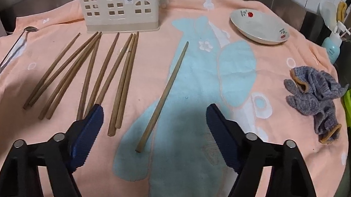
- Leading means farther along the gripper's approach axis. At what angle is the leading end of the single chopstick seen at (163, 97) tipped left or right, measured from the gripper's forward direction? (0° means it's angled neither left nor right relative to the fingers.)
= right by 25 degrees
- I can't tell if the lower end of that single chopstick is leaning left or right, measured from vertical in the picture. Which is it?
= left
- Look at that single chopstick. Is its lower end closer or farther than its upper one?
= closer
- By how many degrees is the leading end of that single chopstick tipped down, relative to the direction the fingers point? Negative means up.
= -29
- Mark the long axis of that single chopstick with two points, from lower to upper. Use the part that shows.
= (137, 152) and (188, 41)
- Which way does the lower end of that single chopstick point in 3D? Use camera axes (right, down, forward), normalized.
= x=-0.30, y=0.77, z=-0.57
